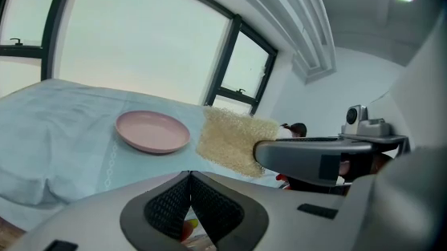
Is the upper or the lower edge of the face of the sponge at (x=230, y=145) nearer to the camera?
the upper edge
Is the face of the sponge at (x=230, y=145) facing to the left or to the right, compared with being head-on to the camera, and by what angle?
8° to the left
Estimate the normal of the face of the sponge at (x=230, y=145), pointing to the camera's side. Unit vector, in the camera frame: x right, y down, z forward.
x=-0.19, y=0.18, z=-0.97
